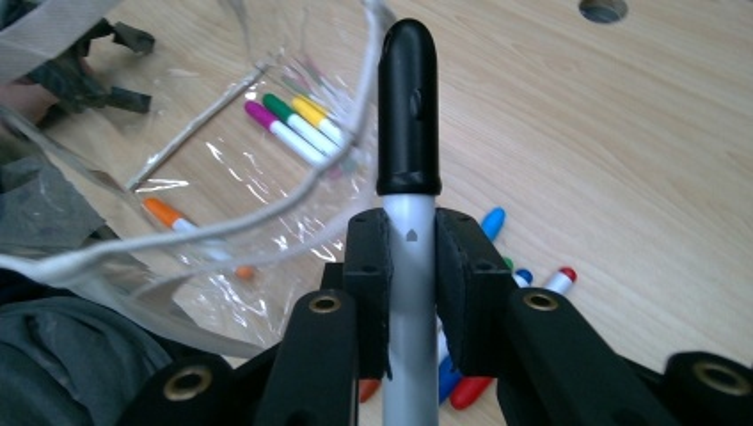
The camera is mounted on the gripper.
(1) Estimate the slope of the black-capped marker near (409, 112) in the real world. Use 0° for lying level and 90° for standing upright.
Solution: 23°
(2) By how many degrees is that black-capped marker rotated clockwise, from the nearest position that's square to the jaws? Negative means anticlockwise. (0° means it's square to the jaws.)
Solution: -1
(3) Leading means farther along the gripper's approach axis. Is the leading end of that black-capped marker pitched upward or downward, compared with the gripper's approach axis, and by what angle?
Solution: 70° up
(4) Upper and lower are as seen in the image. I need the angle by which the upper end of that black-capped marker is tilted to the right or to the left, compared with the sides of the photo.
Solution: 1° left
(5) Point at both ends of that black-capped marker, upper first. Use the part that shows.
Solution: (408, 19) and (410, 196)
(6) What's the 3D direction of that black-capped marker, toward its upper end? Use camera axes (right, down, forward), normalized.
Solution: x=-0.01, y=-1.00, z=0.03
